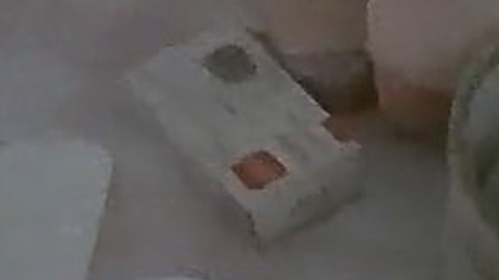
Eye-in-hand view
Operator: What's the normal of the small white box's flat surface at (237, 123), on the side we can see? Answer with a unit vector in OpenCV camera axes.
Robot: [-0.10, -0.68, -0.73]
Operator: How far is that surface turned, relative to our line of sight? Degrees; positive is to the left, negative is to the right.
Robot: 8
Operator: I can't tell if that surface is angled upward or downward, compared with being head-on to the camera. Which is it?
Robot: Up.
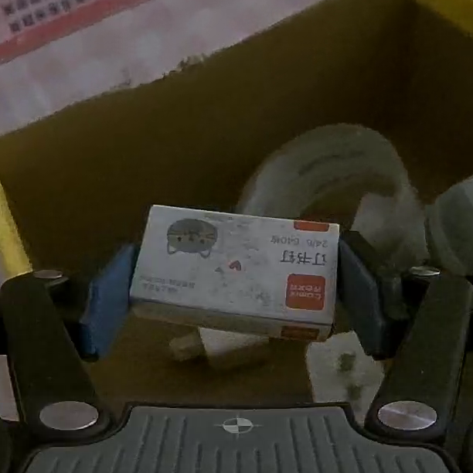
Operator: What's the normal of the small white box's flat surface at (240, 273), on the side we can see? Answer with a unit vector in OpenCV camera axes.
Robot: [-0.03, -0.47, -0.88]
